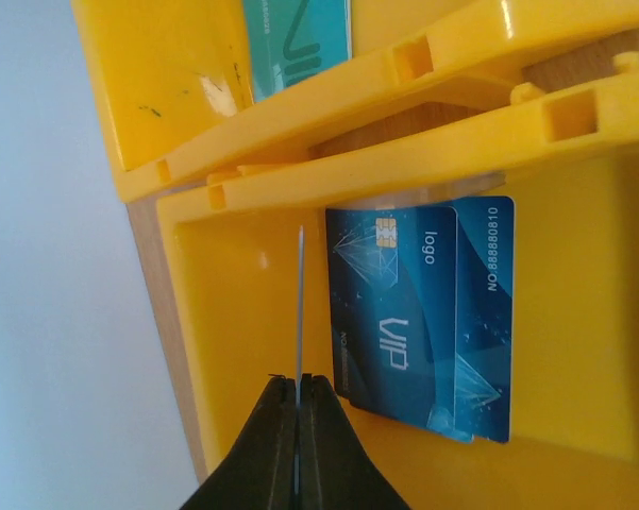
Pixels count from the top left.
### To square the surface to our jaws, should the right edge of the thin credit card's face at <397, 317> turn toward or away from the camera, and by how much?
turn it 40 deg away from the camera

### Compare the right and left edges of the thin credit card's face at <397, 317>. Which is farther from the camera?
the left edge

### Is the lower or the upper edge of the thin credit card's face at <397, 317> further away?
the lower edge

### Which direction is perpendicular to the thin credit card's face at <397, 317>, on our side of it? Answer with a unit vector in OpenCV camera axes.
x=-0.61, y=0.19, z=-0.77

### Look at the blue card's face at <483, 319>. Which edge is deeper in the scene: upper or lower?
the lower edge

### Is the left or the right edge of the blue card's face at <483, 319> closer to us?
the right edge

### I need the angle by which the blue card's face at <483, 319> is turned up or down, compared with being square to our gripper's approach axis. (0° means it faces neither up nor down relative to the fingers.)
11 deg up

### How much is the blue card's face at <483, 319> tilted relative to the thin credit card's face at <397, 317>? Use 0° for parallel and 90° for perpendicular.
4 deg

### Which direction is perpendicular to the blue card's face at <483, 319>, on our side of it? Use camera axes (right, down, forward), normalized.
x=-0.55, y=0.20, z=-0.81

